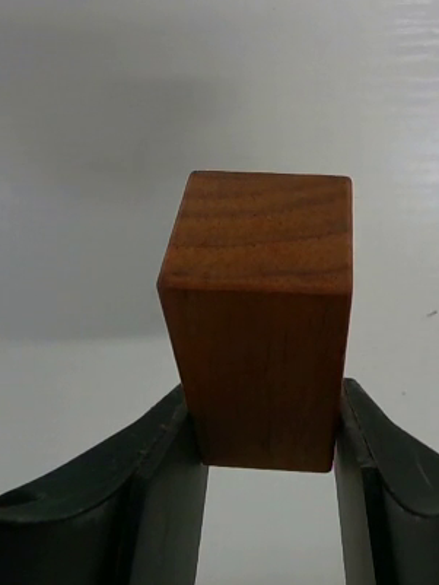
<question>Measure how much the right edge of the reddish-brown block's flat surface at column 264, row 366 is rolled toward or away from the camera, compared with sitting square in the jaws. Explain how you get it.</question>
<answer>Normal (right, down, forward): [-0.13, 0.75, -0.65]
Line between the fingertips: [0.99, -0.01, -0.13]
Result: Toward by 3°.</answer>
